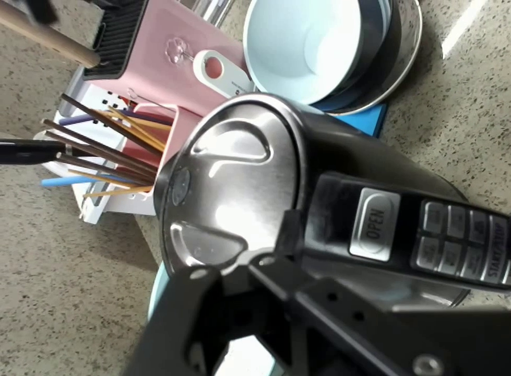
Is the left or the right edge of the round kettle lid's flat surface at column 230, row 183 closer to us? The right edge
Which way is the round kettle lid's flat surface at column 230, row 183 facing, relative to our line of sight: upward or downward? Upward
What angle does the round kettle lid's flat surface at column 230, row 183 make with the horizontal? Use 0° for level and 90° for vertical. 2°
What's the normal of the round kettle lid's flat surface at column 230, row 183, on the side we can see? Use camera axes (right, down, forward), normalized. x=-0.69, y=-0.21, z=-0.69
